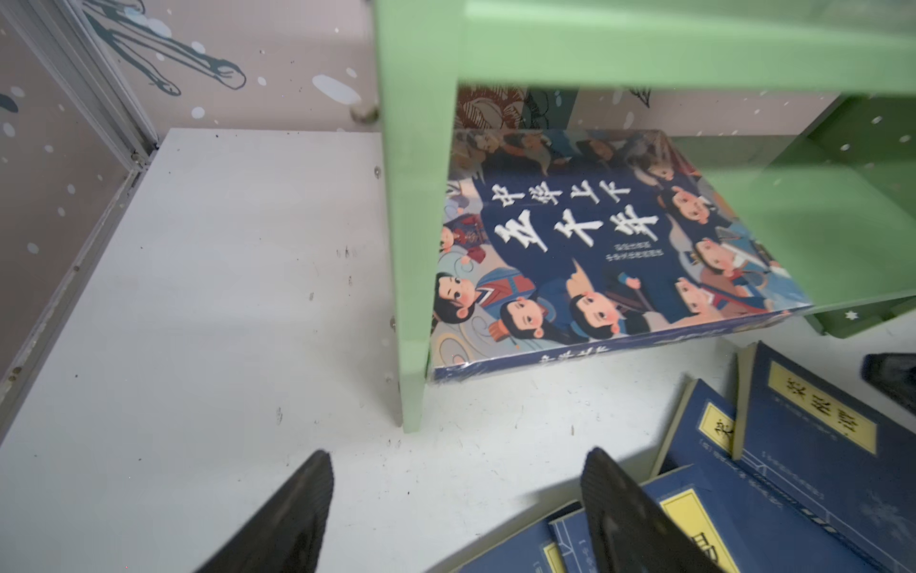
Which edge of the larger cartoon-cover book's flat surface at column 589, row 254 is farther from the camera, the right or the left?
Right
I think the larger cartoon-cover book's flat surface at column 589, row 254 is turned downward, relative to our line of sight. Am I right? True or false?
False
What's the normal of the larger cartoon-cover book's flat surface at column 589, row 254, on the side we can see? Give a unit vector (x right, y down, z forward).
(0.12, -0.56, -0.82)
